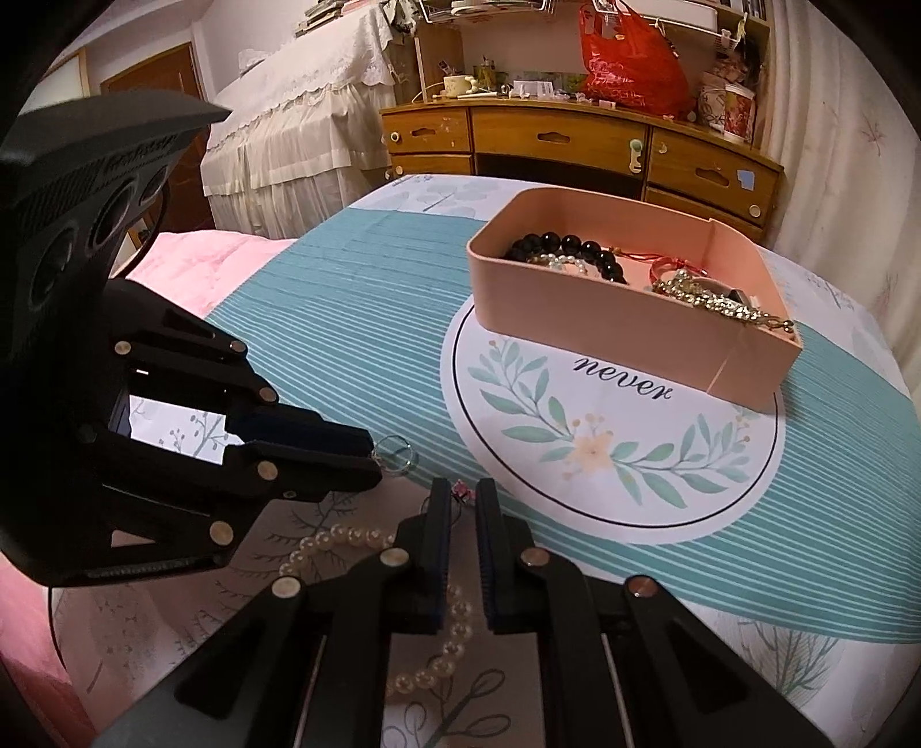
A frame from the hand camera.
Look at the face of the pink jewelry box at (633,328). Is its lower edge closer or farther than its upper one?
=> Farther
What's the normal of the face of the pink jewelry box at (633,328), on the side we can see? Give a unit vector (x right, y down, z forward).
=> (-0.43, 0.71, -0.56)
